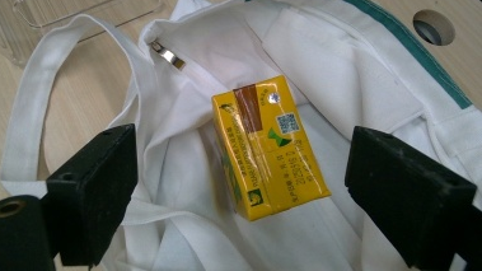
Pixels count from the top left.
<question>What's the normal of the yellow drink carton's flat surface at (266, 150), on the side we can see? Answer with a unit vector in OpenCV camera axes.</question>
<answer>x=0.05, y=-0.22, z=-0.98</answer>
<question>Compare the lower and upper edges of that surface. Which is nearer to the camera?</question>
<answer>Lower</answer>
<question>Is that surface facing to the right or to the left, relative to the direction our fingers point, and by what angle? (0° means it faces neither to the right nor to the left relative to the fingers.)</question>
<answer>4 degrees left</answer>
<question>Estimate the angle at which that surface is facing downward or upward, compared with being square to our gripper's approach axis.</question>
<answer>34 degrees up</answer>
